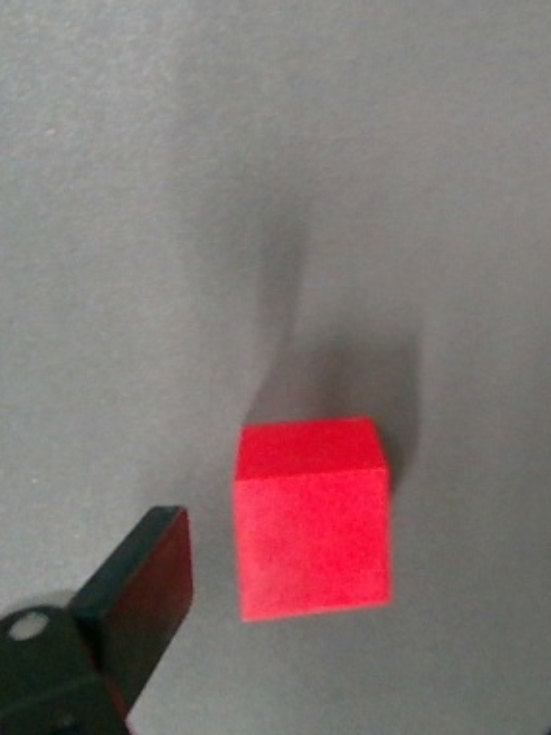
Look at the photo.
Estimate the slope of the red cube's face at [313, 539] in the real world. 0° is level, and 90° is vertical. 3°
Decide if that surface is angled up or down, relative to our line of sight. Down
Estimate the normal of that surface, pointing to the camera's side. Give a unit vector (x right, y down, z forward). [-0.01, 0.21, -0.98]
